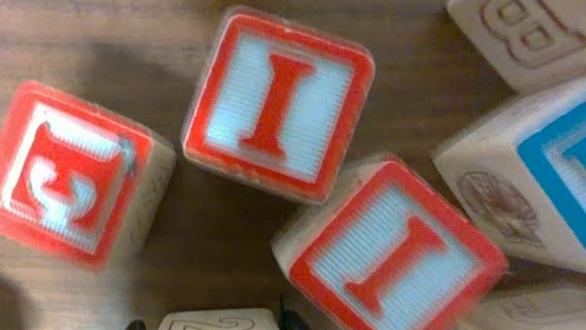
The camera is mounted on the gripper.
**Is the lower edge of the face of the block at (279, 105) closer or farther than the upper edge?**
Closer.

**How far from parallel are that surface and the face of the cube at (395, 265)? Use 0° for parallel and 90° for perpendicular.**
0°.

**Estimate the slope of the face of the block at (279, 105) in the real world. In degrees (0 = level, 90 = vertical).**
1°.

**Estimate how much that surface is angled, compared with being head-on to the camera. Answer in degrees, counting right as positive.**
6

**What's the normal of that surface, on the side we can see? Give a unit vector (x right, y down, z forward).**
[0.13, -0.07, -0.99]

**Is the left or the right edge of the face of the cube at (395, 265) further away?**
The right edge.

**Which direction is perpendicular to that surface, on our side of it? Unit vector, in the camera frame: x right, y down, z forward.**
[0.14, -0.07, -0.99]

